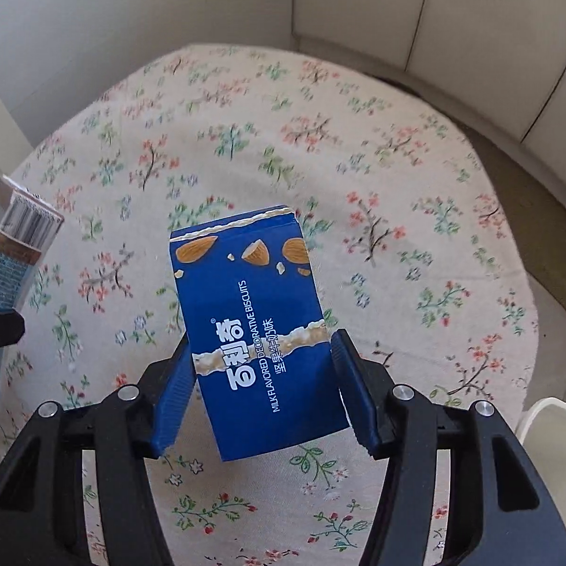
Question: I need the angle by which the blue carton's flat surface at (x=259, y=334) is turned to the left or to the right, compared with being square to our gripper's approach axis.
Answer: To the right by 3 deg.

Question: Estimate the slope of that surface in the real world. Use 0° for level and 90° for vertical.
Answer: 11 deg.

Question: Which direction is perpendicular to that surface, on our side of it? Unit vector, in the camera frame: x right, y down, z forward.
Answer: [0.11, -0.18, -0.98]

